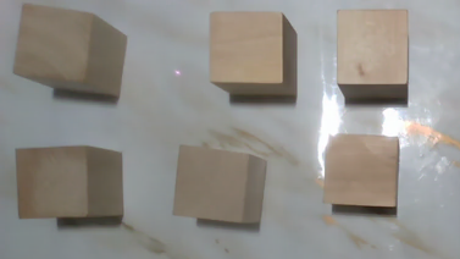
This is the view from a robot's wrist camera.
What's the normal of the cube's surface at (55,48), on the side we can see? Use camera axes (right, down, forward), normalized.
[-0.28, -0.11, -0.95]
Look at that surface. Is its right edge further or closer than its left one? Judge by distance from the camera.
closer
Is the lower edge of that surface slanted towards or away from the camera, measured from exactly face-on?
towards
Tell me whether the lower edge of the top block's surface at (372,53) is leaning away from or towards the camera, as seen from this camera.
towards
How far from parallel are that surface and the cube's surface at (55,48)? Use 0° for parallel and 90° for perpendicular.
2 degrees
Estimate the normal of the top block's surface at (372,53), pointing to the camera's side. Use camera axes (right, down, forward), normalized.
[-0.31, -0.13, -0.94]
